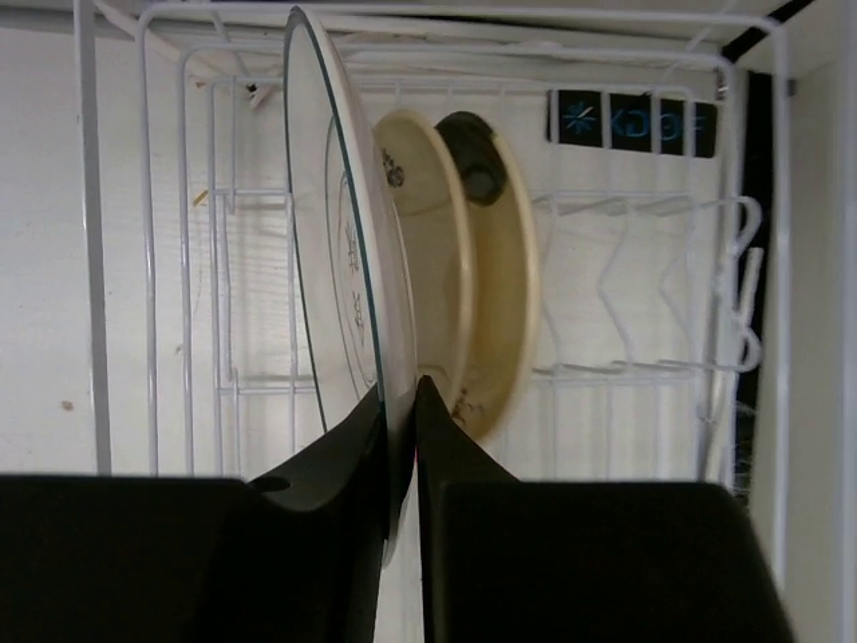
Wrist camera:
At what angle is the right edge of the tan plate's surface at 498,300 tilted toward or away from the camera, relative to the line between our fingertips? toward by 57 degrees
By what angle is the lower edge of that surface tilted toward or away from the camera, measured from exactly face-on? away by 1 degree
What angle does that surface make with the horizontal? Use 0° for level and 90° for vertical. 61 degrees
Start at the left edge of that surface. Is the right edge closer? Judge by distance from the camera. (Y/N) Y
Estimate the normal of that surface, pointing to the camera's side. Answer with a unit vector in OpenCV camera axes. (-0.84, 0.03, -0.54)
